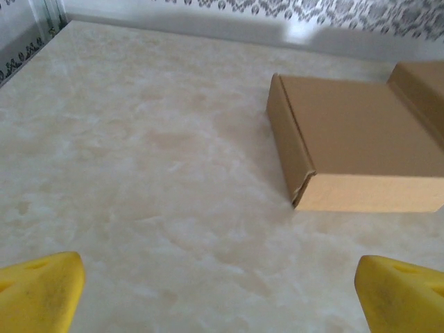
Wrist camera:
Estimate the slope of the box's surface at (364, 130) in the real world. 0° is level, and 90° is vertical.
0 degrees
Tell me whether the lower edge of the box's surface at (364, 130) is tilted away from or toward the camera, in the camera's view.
Toward the camera
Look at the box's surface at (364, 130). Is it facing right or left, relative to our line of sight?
Right
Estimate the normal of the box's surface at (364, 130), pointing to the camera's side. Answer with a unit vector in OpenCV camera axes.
x=0.11, y=-0.66, z=-0.74
